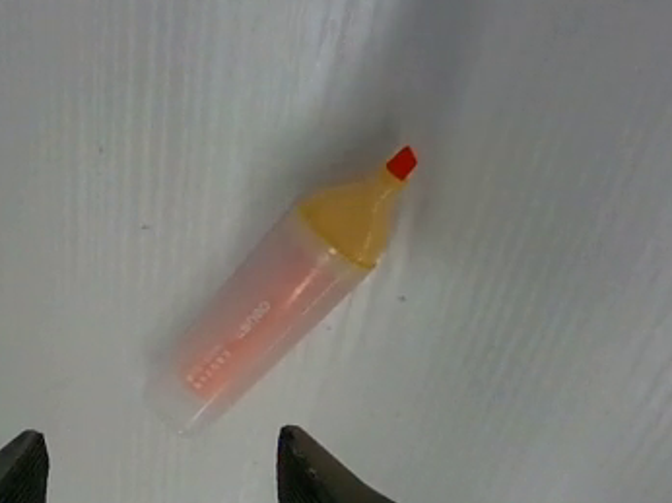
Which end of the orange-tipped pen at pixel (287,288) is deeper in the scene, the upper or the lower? the lower end
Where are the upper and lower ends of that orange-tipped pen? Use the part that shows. (415,151) and (167,416)
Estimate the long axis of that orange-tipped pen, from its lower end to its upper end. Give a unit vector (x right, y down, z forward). [0.63, -0.67, -0.40]
